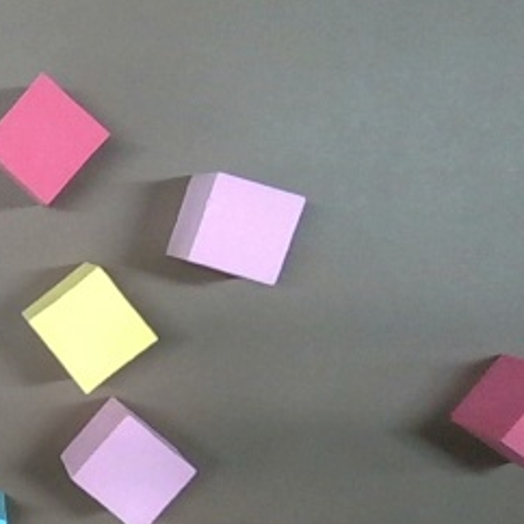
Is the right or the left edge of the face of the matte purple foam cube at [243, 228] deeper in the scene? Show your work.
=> Normal (right, down, forward): (0.33, 0.06, -0.94)
Result: right
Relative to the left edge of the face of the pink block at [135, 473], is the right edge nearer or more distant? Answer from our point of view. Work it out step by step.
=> Normal (right, down, forward): (0.34, 0.06, -0.94)
Result: more distant
